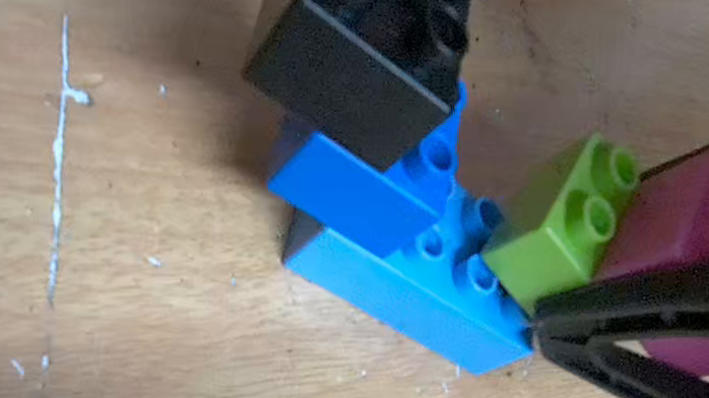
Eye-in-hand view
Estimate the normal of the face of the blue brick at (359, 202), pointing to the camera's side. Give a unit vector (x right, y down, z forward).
(-0.19, 0.70, -0.69)

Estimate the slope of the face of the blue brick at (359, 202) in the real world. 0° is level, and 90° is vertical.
87°.

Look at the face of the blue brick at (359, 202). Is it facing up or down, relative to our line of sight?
Down.

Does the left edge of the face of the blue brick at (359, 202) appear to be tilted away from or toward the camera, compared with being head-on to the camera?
Away.

